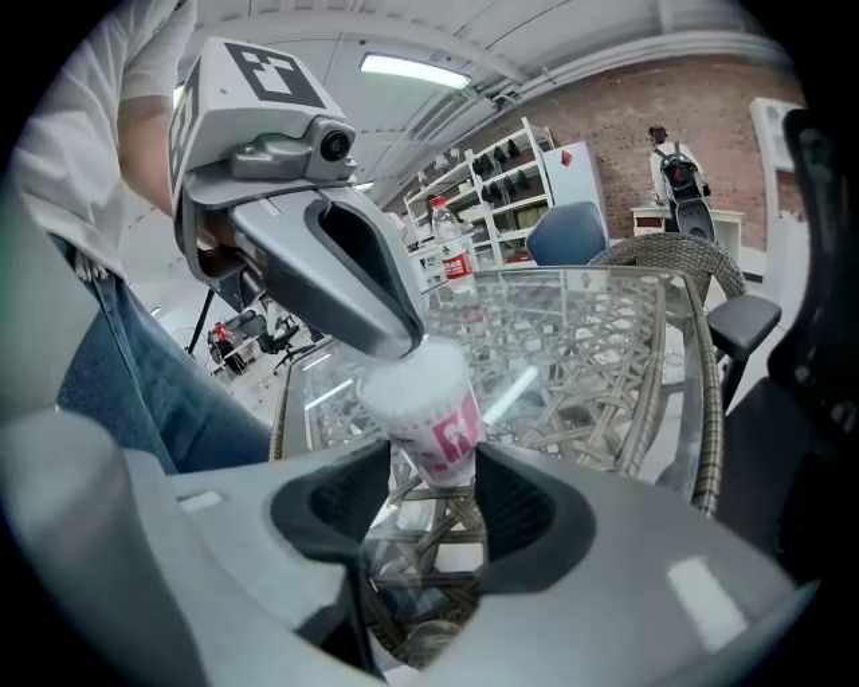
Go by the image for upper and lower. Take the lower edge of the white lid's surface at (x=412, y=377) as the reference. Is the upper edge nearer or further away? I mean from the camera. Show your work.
Normal (right, down, forward): [-0.28, -0.77, -0.57]
Result: Further away
